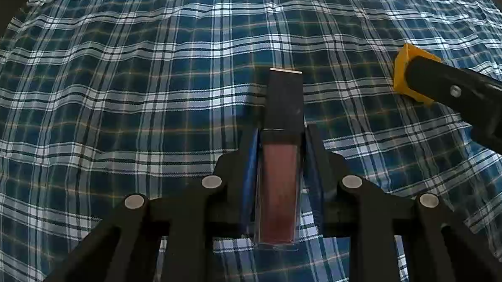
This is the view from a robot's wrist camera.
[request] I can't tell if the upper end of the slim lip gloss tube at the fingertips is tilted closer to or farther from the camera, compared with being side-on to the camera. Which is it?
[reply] farther from the camera
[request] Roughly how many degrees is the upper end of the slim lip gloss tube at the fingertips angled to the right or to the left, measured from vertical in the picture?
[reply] 4° to the right
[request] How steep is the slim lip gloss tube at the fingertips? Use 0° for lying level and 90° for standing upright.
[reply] 2°
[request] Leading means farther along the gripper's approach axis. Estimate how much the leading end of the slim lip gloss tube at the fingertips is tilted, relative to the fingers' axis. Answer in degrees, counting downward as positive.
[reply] -37
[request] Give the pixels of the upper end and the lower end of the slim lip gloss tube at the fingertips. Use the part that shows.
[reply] (286, 69) and (274, 245)
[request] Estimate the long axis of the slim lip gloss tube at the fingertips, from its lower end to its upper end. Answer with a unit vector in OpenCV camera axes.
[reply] x=0.12, y=-0.93, z=0.35
